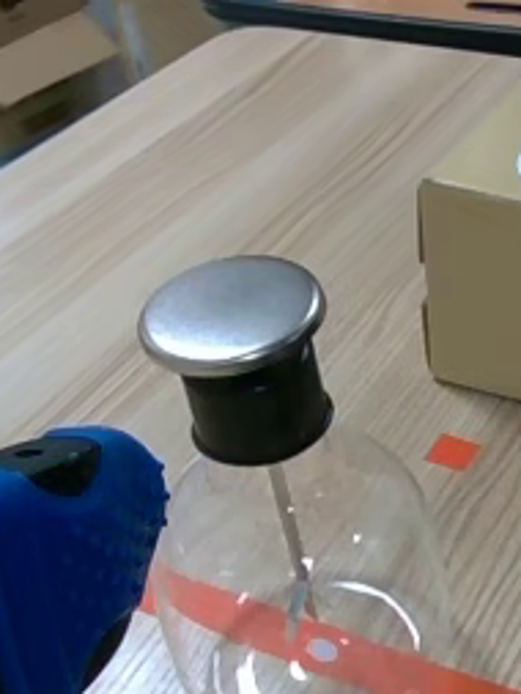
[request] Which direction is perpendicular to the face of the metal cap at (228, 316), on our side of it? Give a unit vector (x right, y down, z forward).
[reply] x=-0.17, y=-0.77, z=-0.62
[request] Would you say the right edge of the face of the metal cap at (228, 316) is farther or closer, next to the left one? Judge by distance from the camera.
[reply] Closer
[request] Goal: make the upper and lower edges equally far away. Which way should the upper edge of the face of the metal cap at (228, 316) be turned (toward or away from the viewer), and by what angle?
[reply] Turn it 53° toward the viewer
